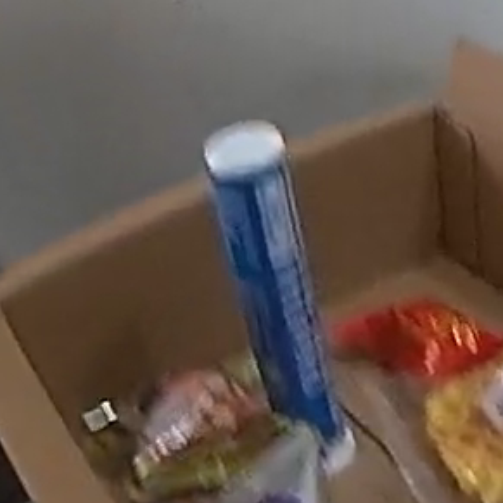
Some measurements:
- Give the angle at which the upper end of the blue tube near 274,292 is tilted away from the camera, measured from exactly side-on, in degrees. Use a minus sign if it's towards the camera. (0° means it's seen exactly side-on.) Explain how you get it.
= Ends: upper 235,124; lower 320,458
Axis, lower to upper (right, down, forward): [-0.22, -0.83, -0.50]
Result: -34
